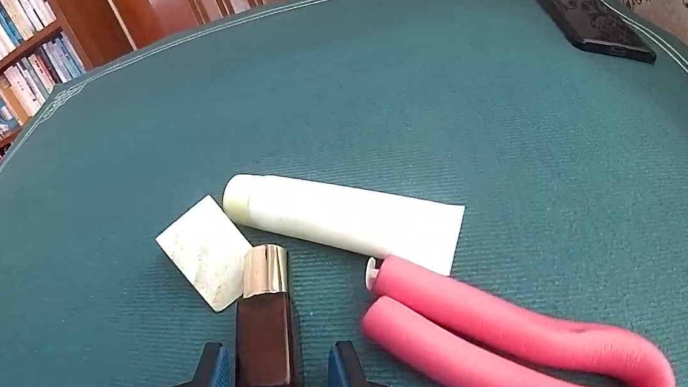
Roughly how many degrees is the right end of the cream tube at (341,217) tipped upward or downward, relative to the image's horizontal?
Down by 11 deg.
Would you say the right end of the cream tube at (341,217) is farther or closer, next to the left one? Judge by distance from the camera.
Closer.
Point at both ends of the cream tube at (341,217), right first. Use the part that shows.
(457,242) and (223,195)
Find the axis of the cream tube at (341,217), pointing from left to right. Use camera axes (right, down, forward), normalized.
(0.94, 0.16, -0.29)
